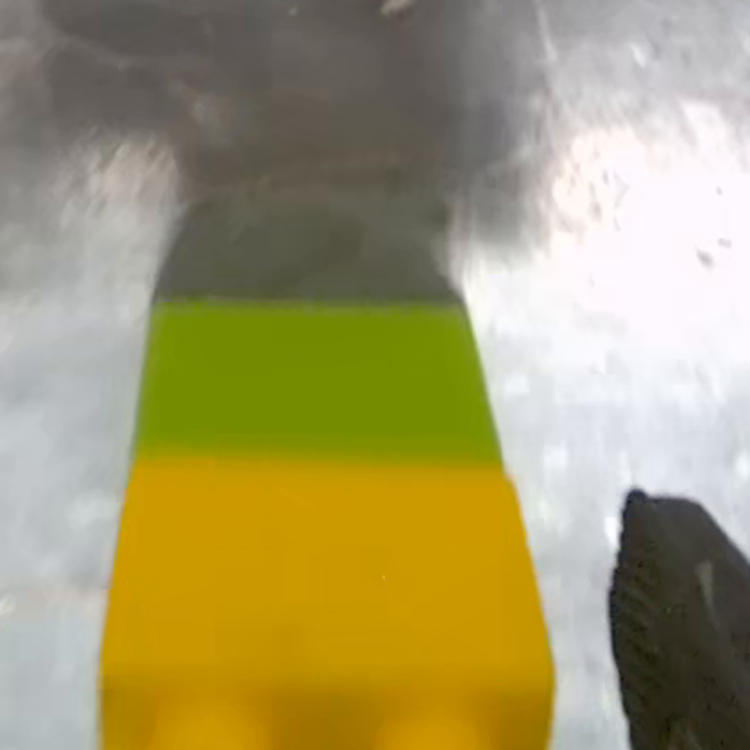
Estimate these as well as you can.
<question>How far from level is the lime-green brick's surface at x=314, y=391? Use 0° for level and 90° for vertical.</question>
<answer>89°.</answer>
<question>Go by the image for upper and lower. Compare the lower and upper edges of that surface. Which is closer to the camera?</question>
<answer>The lower edge.</answer>
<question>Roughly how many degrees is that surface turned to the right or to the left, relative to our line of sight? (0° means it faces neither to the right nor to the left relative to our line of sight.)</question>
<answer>To the right by 4°.</answer>
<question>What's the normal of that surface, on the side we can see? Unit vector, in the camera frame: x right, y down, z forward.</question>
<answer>[0.07, -0.80, -0.60]</answer>
